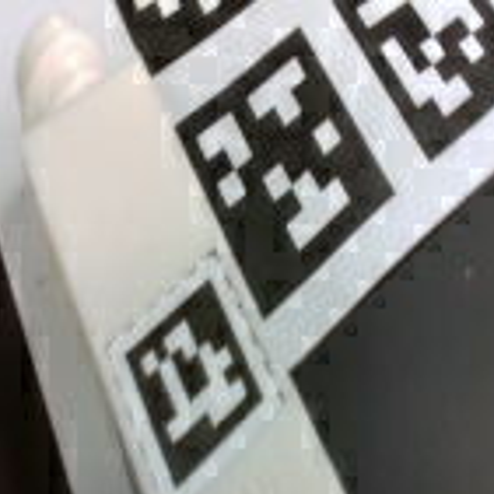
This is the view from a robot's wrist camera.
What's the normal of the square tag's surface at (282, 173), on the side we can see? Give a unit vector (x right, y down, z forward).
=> x=0.01, y=-0.65, z=-0.76
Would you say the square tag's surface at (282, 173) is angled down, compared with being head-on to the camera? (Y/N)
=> N
